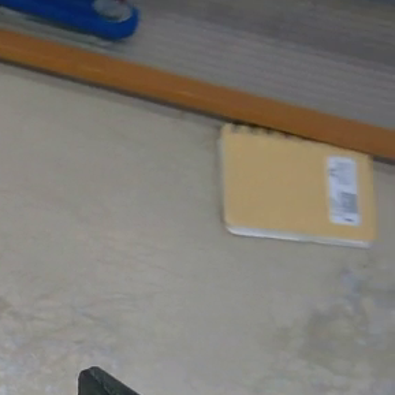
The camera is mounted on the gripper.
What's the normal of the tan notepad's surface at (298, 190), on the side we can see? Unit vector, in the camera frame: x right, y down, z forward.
x=0.38, y=-0.41, z=-0.83
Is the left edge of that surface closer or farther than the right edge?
Closer
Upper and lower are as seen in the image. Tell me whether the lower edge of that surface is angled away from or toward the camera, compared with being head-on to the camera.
Toward the camera
